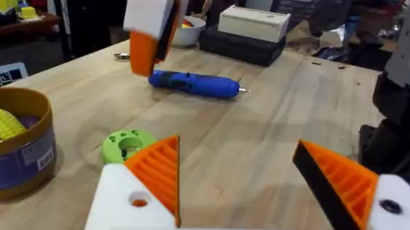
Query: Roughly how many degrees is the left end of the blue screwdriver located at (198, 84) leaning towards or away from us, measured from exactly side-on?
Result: 9° away from us
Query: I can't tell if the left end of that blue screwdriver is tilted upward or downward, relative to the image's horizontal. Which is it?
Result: upward
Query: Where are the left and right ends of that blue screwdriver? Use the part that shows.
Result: (149, 76) and (249, 92)
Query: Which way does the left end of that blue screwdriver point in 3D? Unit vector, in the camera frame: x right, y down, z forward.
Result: (-0.98, -0.18, 0.11)
